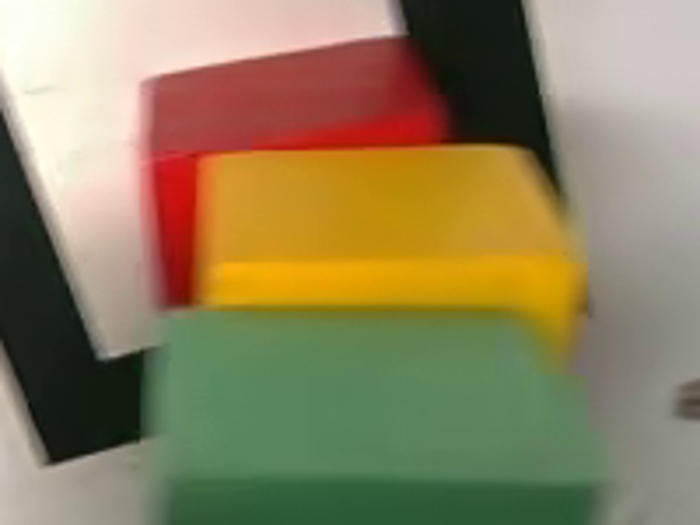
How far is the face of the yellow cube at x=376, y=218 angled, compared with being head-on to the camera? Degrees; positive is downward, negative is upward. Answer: -67
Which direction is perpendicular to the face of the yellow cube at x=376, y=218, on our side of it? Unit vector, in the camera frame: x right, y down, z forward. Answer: (0.05, -0.91, -0.42)
